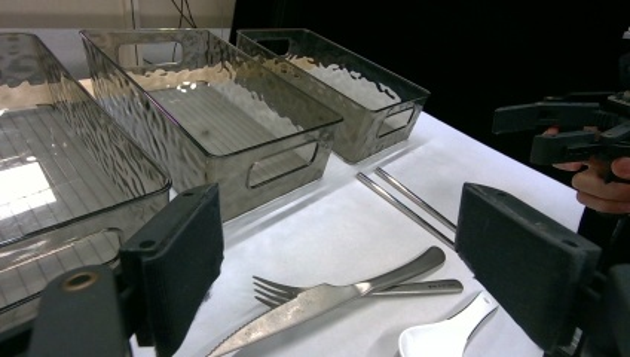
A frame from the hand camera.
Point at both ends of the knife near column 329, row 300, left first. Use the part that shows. column 205, row 347 and column 445, row 255
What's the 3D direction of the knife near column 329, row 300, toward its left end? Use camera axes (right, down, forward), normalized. [-0.81, 0.08, -0.58]
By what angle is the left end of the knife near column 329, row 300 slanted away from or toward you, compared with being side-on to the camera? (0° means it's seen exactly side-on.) 38° toward
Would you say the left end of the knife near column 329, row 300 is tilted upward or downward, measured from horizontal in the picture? down
